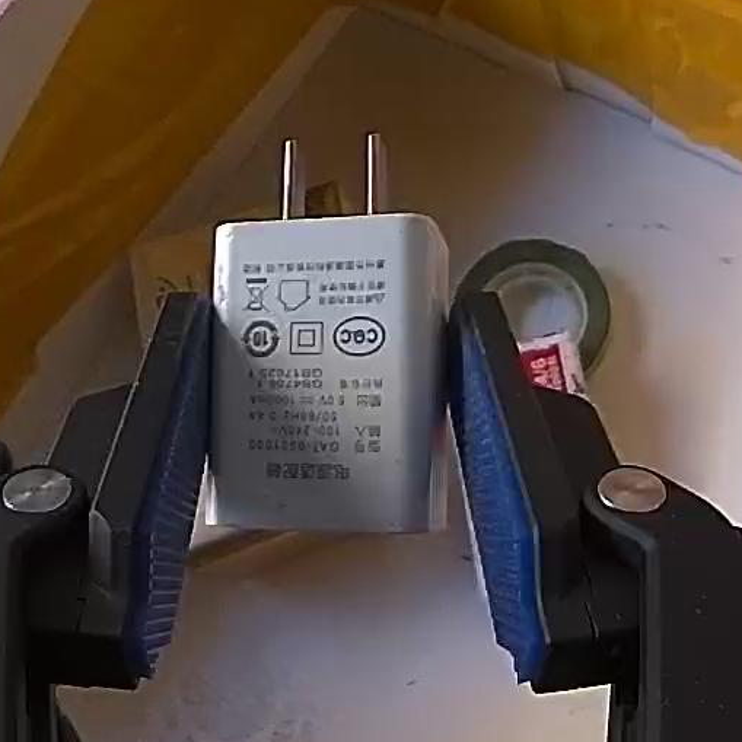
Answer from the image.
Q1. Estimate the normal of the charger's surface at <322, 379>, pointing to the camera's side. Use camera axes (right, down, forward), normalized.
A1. x=-0.22, y=-0.09, z=-0.97

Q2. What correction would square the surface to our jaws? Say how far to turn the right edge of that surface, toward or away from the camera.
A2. Turn it away from the camera by 16°.

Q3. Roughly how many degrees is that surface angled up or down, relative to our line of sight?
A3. Up by 5°.

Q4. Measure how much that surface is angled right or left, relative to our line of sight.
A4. Left by 16°.

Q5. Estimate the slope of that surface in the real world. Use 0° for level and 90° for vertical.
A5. 7°.

